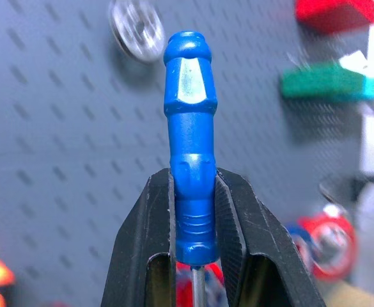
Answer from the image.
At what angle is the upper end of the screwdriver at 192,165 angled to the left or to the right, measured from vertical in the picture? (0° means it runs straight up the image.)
3° to the left

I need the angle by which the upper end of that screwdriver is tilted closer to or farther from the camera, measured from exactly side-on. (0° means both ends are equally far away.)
1° farther from the camera

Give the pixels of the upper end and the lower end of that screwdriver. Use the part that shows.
185,31 and 199,306

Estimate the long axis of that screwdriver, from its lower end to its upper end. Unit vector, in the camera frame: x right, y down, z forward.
x=-0.05, y=-1.00, z=0.06

